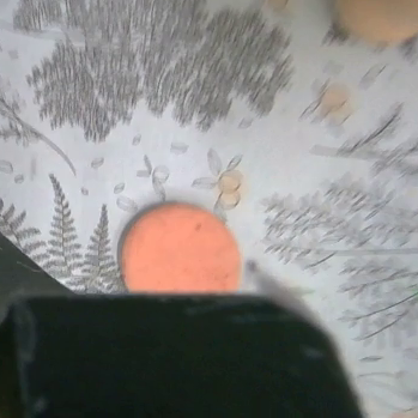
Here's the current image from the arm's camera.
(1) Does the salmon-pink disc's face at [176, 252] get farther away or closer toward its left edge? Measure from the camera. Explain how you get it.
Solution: Normal (right, down, forward): [0.37, 0.08, -0.93]
Result: closer
